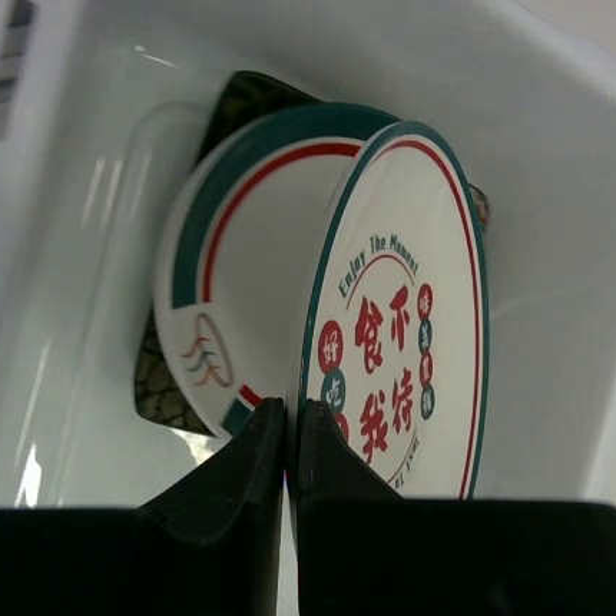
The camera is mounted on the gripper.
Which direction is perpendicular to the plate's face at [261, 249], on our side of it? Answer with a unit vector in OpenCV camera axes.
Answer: (0.48, 0.22, -0.85)
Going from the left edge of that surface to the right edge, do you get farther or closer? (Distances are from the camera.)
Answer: farther
